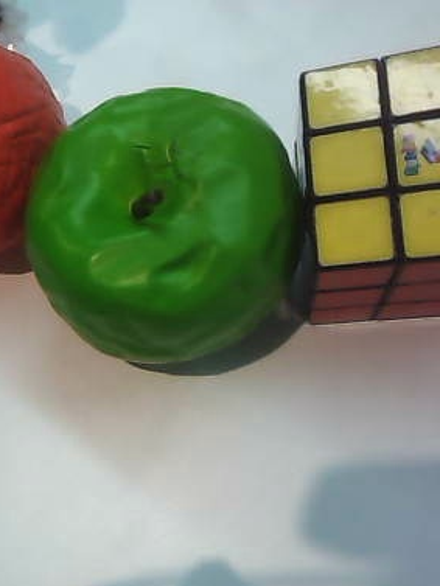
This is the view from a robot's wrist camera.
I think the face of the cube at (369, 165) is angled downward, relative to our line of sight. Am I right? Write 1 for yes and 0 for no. 0
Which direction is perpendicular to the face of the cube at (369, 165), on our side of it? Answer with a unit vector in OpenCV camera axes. [-0.07, -0.28, -0.96]
